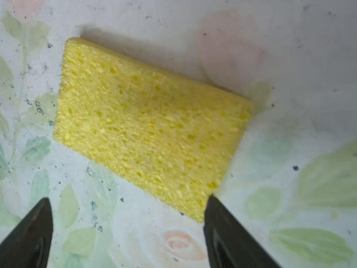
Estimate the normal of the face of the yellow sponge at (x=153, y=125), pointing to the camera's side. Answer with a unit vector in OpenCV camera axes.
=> (-0.21, 0.40, -0.89)
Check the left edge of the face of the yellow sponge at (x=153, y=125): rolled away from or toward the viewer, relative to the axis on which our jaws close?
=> Away
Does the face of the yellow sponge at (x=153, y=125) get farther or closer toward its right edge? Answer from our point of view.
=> Closer
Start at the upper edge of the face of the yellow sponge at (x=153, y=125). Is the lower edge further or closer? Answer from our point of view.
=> Further
